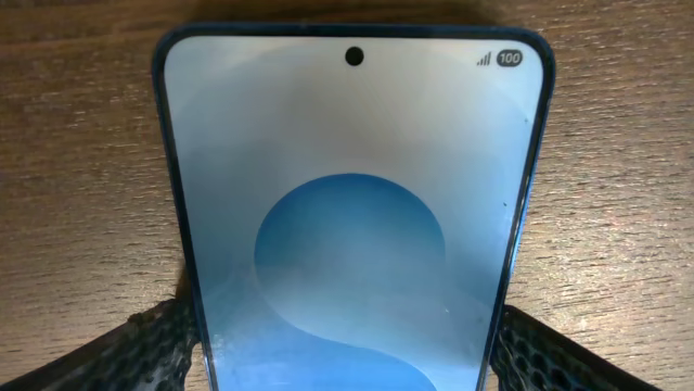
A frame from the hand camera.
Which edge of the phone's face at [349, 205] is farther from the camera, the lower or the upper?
The lower edge.
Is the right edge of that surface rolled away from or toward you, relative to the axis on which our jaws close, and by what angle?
Toward me by 1°.
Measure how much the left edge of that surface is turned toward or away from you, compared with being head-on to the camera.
Away from me by 1°.
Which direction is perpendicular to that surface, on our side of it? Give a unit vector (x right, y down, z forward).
[-0.02, 0.38, -0.93]
